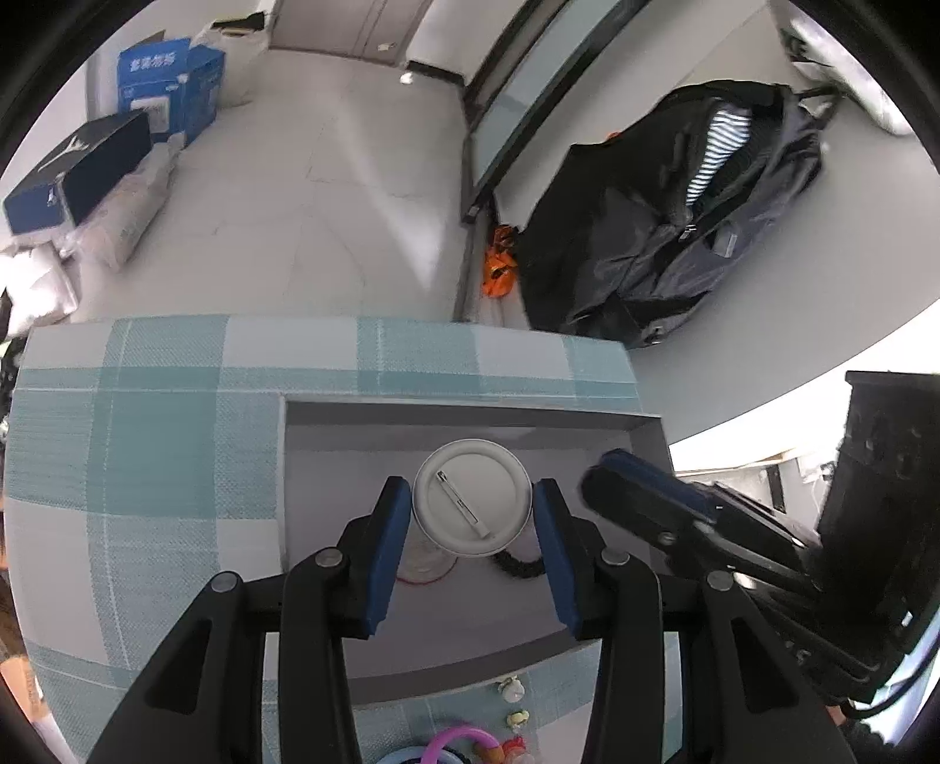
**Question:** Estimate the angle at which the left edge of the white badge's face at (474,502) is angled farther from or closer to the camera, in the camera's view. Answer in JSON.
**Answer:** {"direction": "closer", "degrees": 1}

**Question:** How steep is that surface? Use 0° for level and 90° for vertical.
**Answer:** 27°

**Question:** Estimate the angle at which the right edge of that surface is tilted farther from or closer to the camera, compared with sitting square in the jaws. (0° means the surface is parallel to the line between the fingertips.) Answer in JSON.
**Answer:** {"direction": "closer", "degrees": 1}

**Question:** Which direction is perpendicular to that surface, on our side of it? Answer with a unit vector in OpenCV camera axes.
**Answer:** [0.00, -0.41, -0.91]

